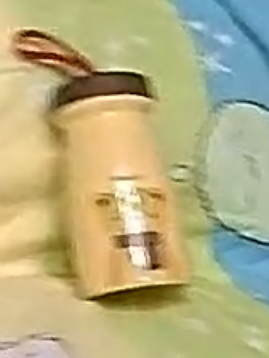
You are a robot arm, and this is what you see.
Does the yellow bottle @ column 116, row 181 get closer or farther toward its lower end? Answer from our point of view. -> closer
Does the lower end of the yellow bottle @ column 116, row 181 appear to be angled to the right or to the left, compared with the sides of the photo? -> to the right
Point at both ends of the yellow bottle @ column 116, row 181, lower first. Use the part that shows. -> column 133, row 294 and column 98, row 70
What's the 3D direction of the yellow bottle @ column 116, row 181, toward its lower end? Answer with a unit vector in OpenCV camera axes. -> x=0.13, y=0.95, z=-0.28
